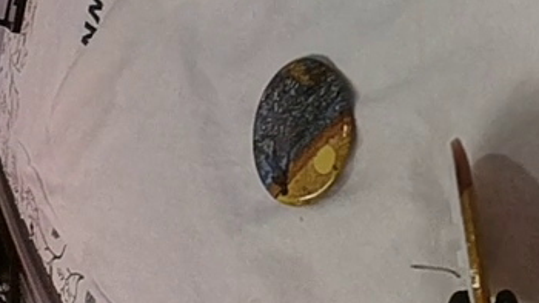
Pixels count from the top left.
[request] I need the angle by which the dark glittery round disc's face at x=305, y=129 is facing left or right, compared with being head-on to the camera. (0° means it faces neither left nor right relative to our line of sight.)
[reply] 48° left
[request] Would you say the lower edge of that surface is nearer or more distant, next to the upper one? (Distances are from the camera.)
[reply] Nearer
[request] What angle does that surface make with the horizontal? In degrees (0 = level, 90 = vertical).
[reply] 3°
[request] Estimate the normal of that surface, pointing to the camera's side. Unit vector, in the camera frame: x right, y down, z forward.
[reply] (-0.78, -0.08, -0.62)
